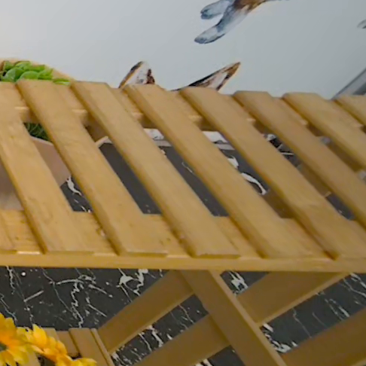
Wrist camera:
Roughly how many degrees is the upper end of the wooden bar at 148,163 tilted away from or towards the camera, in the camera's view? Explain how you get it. Ends: upper 86,76; lower 219,261
Axis, lower to upper (right, down, forward): x=-0.45, y=-0.75, z=0.49
Result: away by 33°
